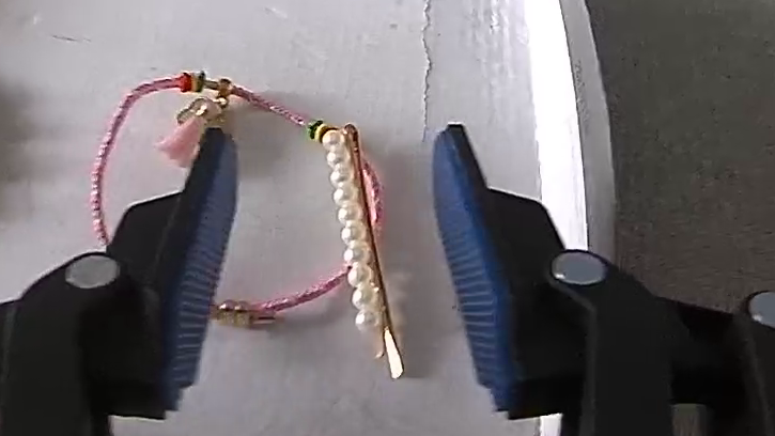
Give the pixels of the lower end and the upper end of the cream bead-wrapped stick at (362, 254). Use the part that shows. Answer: (388, 380) and (336, 127)
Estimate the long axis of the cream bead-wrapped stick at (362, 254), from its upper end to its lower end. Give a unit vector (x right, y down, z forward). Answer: x=0.21, y=0.91, z=-0.36
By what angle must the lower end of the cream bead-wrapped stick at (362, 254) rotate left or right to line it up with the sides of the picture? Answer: Turn it left by 12°.
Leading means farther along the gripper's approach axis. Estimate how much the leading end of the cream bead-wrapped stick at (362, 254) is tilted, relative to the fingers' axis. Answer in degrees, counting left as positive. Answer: 11
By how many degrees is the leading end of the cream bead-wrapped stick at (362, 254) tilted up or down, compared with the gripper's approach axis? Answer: Up by 33°.
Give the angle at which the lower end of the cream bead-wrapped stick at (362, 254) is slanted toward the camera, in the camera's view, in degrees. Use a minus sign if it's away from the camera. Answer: 19
